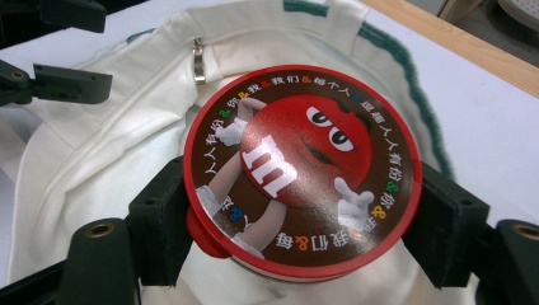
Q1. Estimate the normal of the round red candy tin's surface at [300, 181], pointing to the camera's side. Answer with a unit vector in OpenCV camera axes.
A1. [0.02, -0.45, -0.89]

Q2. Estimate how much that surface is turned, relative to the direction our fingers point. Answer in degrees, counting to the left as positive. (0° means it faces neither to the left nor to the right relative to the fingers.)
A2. -1

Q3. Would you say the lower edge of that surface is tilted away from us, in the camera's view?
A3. No.

